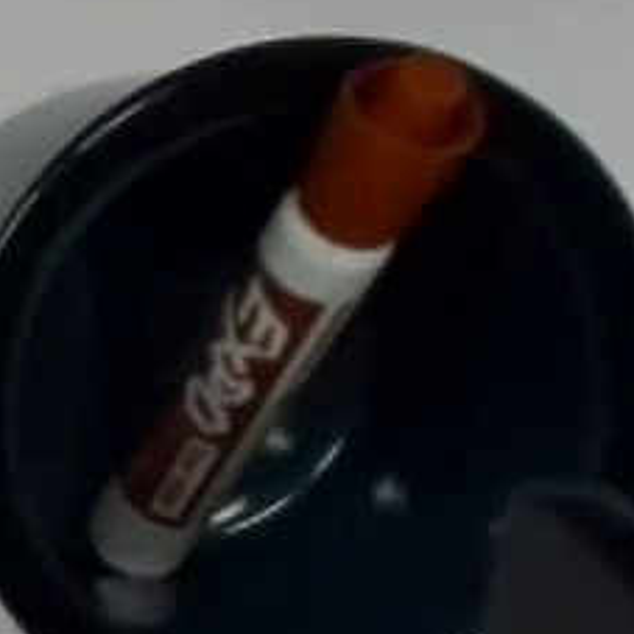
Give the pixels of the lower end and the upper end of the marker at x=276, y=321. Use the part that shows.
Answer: x=113, y=569 and x=448, y=60
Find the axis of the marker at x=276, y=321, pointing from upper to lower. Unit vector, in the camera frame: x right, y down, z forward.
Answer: [-0.40, 0.63, 0.67]
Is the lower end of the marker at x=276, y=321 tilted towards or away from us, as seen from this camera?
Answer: away
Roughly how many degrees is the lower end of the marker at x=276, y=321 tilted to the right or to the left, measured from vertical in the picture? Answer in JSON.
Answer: {"direction": "left", "degrees": 33}
